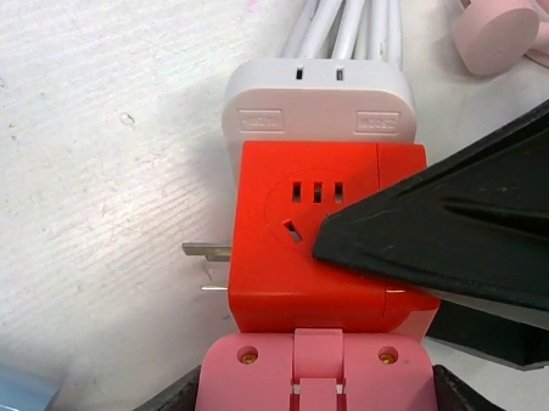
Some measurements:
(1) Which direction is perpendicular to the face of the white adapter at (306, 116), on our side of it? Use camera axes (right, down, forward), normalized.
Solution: (-0.09, 0.59, -0.80)
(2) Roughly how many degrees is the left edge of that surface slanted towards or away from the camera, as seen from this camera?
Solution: 3 degrees away
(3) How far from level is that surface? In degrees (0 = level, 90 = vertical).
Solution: 50 degrees
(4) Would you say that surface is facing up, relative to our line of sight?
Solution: No
